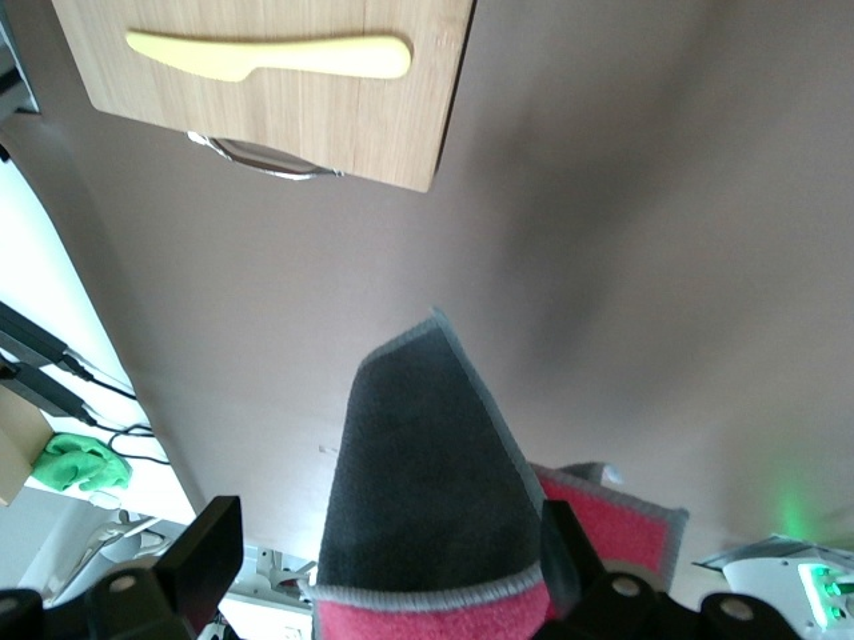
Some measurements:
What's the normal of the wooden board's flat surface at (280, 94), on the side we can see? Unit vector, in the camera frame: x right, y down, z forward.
x=-0.17, y=0.76, z=-0.63
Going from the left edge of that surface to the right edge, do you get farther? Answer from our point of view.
No
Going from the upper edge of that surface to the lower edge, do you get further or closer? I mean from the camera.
Further
